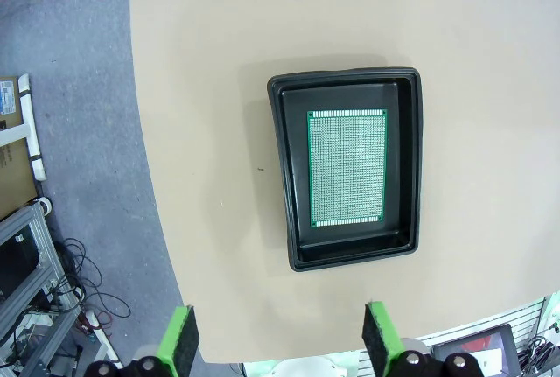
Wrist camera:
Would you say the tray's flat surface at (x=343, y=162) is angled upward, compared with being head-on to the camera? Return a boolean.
false
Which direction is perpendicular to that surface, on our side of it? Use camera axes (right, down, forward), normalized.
[0.05, 0.33, -0.94]
